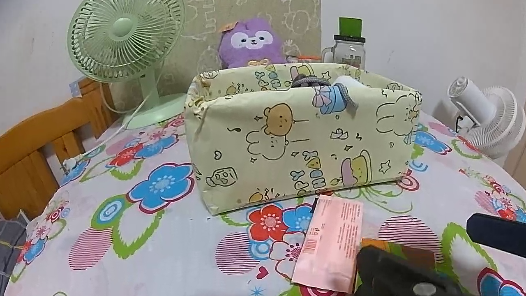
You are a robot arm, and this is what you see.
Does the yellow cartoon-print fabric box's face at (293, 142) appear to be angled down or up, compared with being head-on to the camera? down
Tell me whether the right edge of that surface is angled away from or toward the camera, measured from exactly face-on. away
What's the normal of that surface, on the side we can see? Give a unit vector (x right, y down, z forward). (0.21, 0.46, -0.86)
